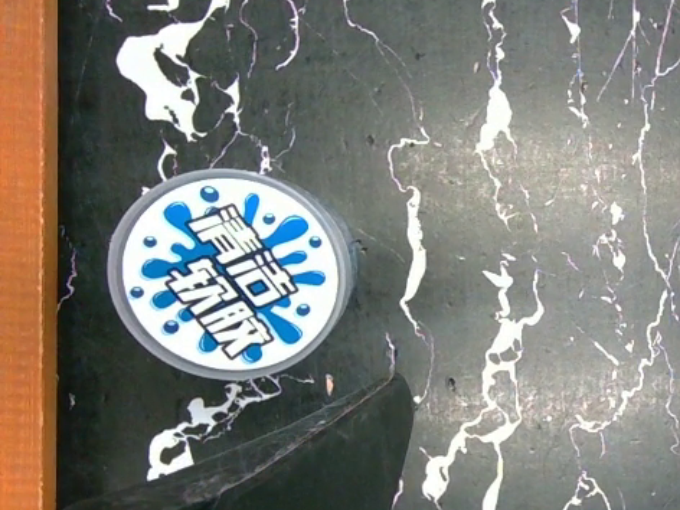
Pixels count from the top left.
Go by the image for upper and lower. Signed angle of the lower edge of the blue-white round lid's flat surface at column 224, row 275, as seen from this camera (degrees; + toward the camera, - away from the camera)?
-4
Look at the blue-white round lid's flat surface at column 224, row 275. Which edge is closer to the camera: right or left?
right
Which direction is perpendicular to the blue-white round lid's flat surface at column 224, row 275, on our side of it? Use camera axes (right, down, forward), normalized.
(-0.08, 0.03, -1.00)
